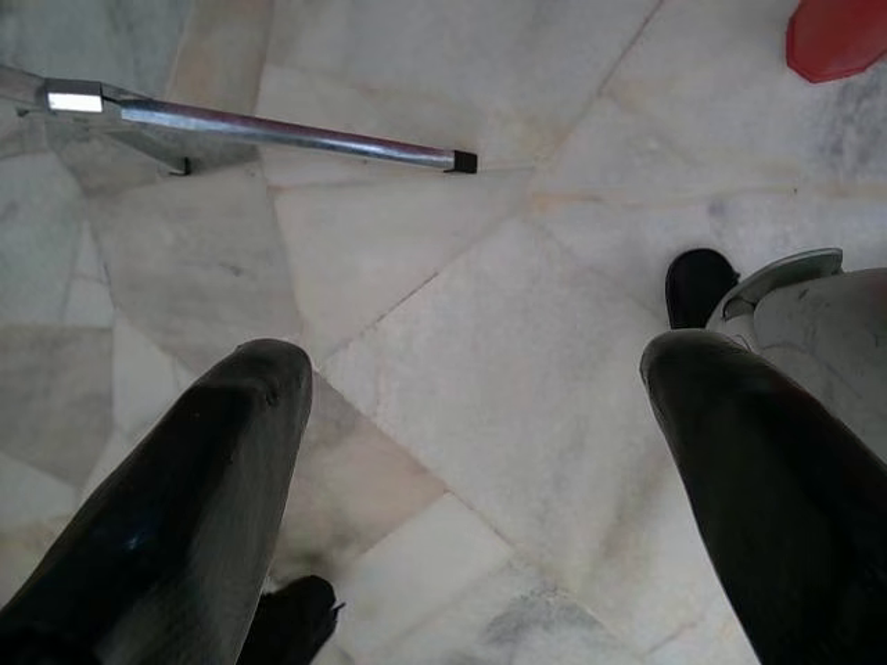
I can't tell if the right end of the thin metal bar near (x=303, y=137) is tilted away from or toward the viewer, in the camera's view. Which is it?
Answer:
away
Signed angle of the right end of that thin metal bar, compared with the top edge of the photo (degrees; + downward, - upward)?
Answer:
9
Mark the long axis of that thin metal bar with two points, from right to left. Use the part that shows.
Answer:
(x=462, y=161) and (x=118, y=109)
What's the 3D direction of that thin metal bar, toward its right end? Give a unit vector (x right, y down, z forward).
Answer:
[0.77, -0.08, 0.63]
